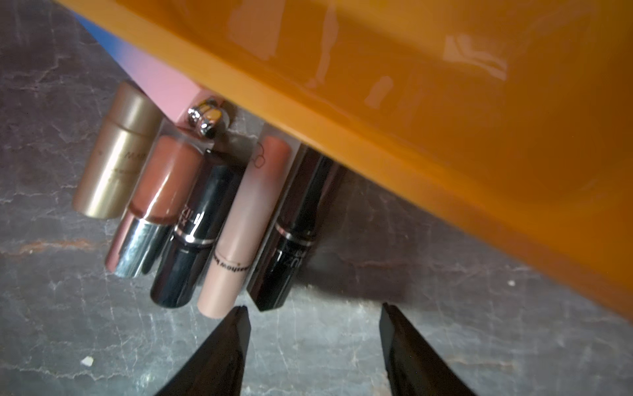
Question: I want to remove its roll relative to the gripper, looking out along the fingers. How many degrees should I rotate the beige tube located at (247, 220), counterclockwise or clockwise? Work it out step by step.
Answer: Ends: upper (280, 137); lower (209, 317)
Axis, lower to upper (right, down, forward): (0.42, -0.90, -0.15)
Fingers: (-0.01, -0.46, 0.89)
Result: turn it 25 deg counterclockwise

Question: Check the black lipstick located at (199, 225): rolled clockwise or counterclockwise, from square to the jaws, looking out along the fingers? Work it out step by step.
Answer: Ends: upper (229, 156); lower (164, 307)
Axis, lower to upper (right, down, forward): (0.47, -0.87, -0.14)
Fingers: (-0.01, -0.46, 0.89)
Result: clockwise

